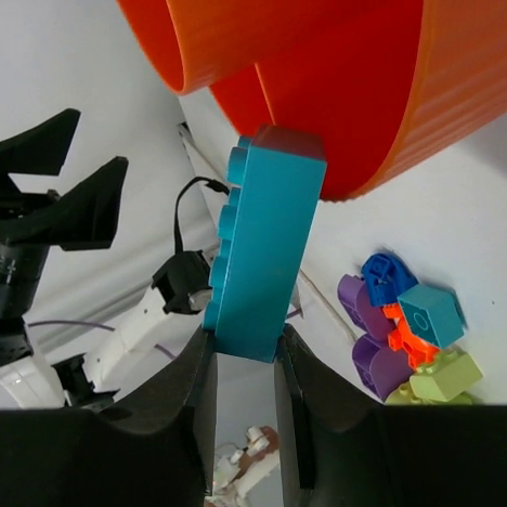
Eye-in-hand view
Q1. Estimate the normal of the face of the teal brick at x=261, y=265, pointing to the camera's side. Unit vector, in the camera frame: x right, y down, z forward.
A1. x=-0.06, y=0.37, z=-0.93

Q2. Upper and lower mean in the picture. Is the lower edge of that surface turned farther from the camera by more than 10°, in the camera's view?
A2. Yes

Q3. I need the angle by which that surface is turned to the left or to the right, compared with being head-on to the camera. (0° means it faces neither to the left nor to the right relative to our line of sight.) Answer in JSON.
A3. {"direction": "left", "degrees": 3}

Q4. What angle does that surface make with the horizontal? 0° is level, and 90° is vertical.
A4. 66°

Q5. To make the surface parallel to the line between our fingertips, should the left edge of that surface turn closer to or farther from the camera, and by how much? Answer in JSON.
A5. {"turn": "closer", "degrees": 4}

